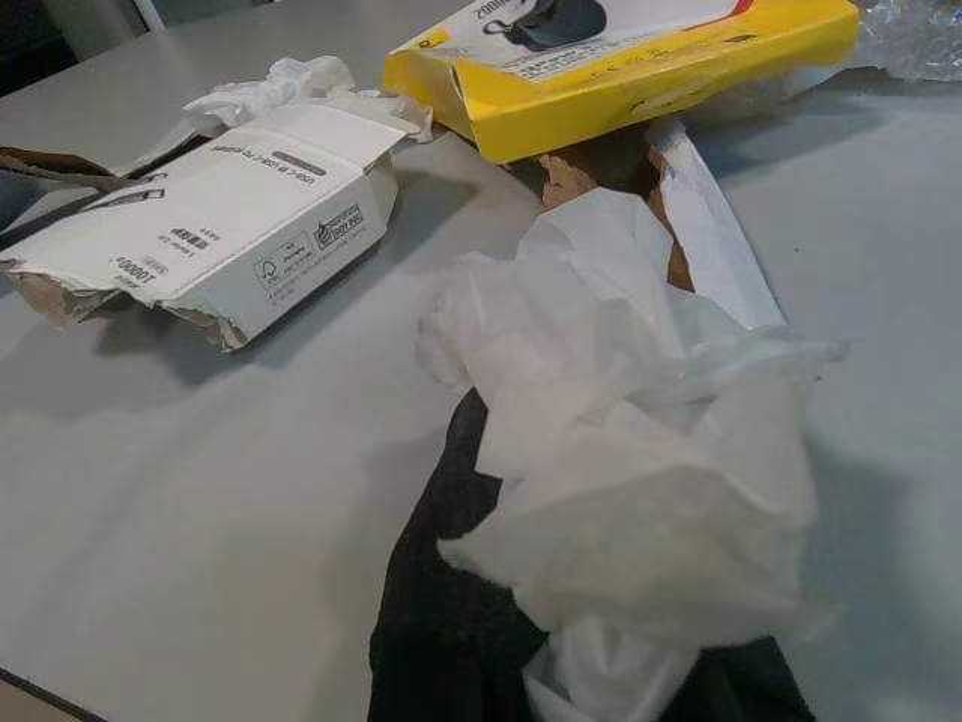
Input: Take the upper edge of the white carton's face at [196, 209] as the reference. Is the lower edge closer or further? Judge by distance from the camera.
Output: Closer.
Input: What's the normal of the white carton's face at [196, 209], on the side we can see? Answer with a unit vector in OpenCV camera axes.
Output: x=-0.02, y=-0.68, z=-0.74
